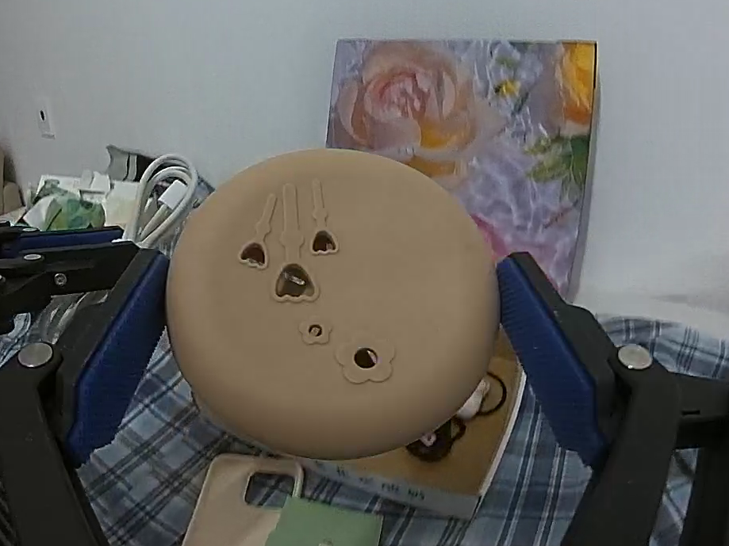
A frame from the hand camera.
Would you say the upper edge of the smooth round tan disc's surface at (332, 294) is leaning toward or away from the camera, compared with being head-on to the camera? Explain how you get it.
Normal (right, down, forward): x=0.14, y=-0.40, z=-0.91
Result: Away.

